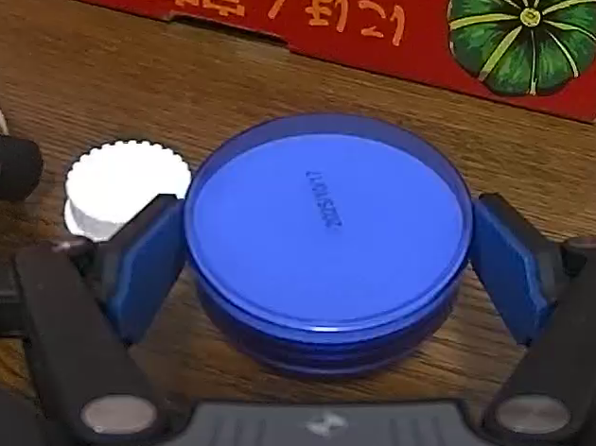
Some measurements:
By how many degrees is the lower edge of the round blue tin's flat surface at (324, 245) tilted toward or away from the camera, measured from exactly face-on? 37 degrees toward
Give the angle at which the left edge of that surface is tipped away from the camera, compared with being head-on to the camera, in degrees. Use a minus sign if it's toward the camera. -4
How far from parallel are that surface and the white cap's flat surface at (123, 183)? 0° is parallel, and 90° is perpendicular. 9 degrees
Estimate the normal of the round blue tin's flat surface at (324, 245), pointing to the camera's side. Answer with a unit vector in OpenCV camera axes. (0.02, -0.63, -0.77)
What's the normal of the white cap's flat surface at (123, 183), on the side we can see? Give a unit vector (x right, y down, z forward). (0.03, -0.74, -0.67)
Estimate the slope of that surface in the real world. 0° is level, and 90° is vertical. 1 degree
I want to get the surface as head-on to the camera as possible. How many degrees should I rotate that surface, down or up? turn it 51 degrees down
